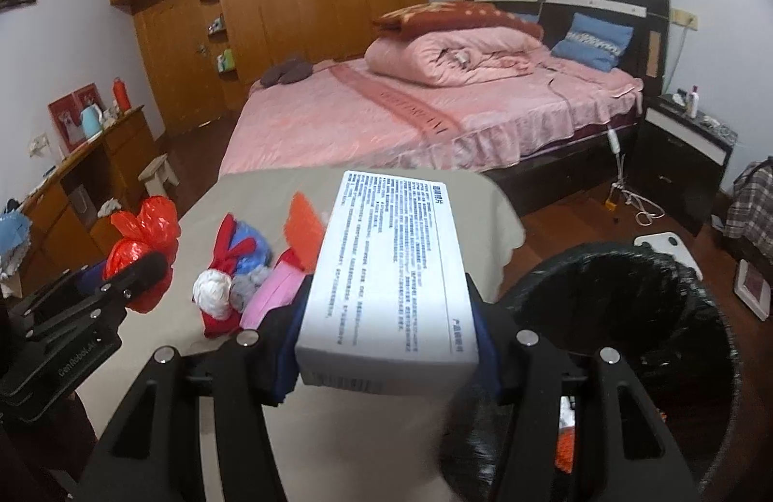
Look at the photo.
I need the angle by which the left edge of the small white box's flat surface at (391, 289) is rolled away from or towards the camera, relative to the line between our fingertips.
towards the camera by 6°

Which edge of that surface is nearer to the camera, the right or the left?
the left edge

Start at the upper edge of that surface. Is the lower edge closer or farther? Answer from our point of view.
closer

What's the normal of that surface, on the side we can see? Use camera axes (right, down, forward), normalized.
(0.11, -0.67, -0.73)

